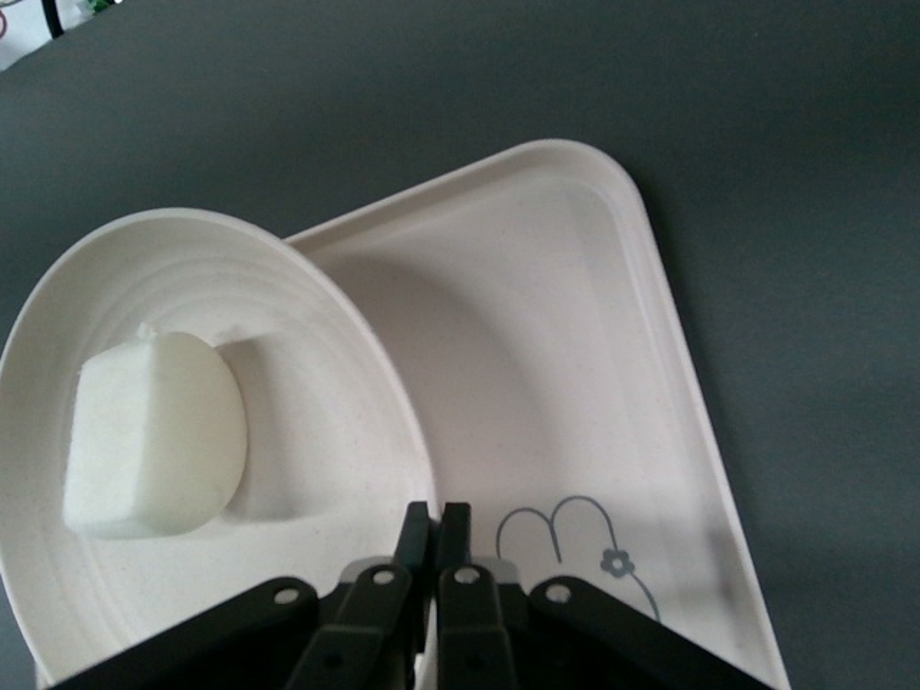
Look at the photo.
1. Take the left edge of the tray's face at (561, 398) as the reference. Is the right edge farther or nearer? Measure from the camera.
Nearer
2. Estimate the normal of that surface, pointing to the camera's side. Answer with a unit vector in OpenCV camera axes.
x=-0.35, y=-0.07, z=-0.93
